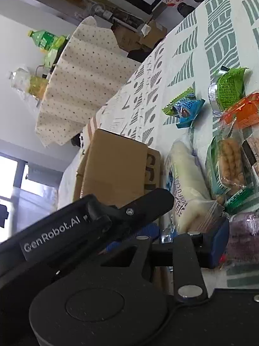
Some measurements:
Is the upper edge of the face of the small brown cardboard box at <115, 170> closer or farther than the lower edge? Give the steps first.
Normal (right, down, forward): x=0.29, y=-0.38, z=-0.88
Result: farther
